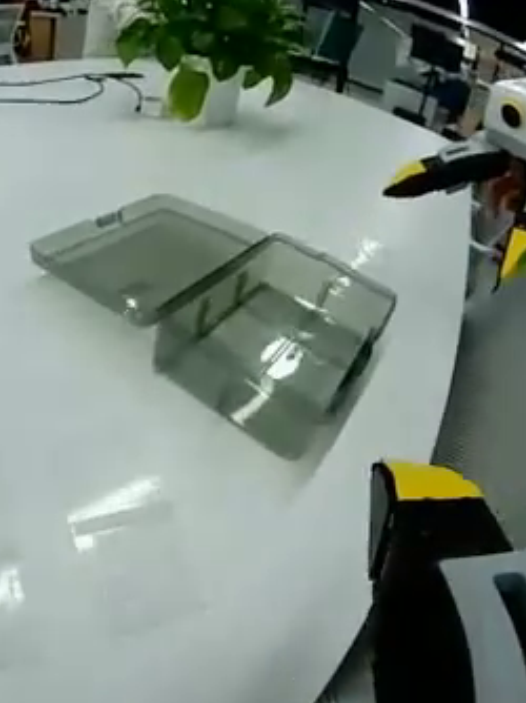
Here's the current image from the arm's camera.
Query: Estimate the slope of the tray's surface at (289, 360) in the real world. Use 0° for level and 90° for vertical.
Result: 1°.
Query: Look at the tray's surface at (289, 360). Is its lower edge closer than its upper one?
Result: Yes.
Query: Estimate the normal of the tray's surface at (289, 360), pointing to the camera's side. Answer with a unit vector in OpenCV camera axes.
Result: [0.30, -0.72, -0.63]
